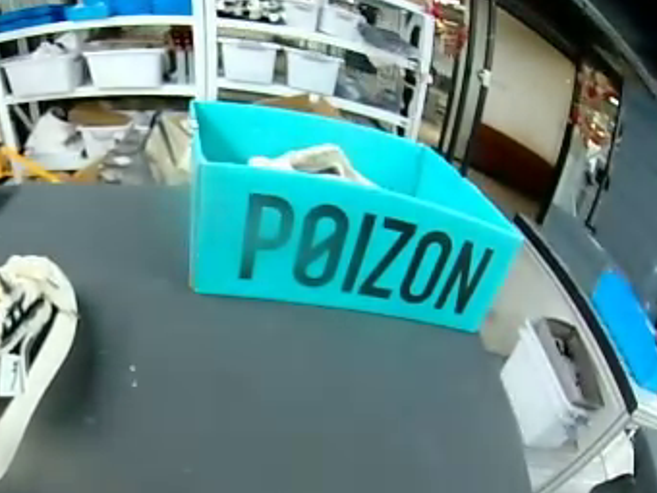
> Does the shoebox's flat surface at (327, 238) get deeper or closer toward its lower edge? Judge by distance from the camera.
Deeper.
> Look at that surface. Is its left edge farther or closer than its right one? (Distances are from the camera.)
Closer.
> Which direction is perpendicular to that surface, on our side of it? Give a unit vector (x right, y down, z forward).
x=0.22, y=0.52, z=-0.83
